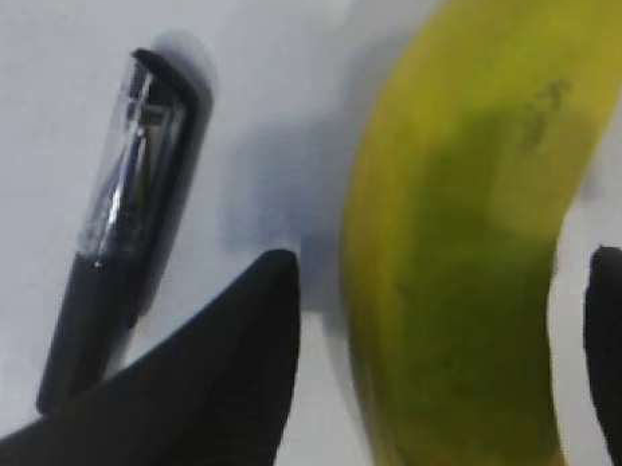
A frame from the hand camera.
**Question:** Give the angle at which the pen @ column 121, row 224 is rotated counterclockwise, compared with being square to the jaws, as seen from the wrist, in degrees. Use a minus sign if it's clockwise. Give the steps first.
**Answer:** Ends: upper column 169, row 56; lower column 67, row 415
Axis, lower to upper (right, down, forward): (0.27, -0.92, -0.27)
Fingers: (0.16, -0.51, 0.85)
Result: -18

